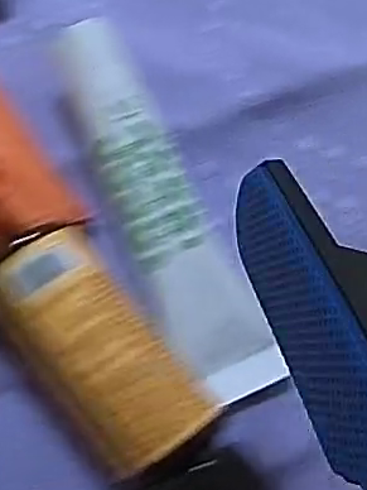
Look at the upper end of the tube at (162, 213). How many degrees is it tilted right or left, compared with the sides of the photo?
24 degrees left
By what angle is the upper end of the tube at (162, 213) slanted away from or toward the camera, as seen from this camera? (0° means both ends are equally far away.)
13 degrees away
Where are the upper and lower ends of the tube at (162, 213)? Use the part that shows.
(78, 24) and (242, 401)
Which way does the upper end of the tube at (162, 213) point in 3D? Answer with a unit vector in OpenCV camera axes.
[-0.40, -0.90, 0.16]
